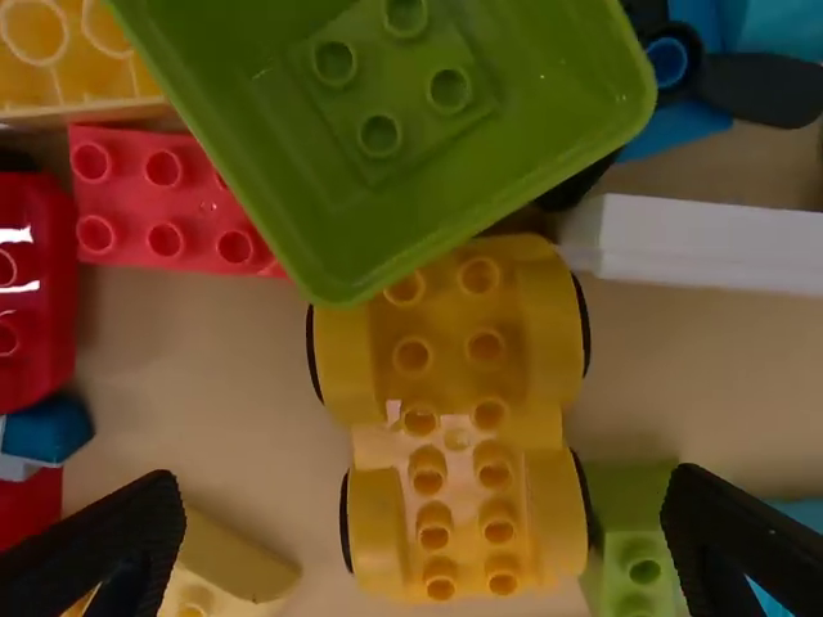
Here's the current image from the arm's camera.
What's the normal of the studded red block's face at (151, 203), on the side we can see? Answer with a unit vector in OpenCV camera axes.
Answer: (-0.02, 0.29, -0.96)
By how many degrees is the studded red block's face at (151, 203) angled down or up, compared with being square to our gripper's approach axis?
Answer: 9° up
